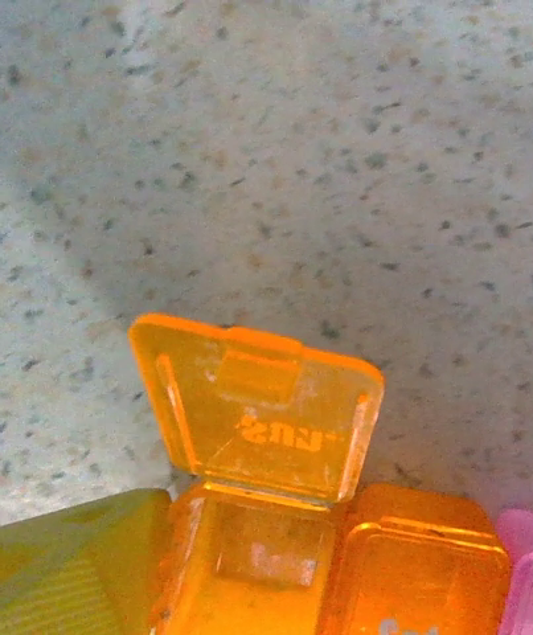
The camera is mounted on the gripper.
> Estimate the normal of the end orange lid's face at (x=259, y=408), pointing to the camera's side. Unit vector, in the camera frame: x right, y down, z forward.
(-0.25, 0.29, -0.92)
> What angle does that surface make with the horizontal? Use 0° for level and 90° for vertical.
14°
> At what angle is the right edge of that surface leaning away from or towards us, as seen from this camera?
Towards by 16°
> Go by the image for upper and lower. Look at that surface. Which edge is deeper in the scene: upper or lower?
Lower
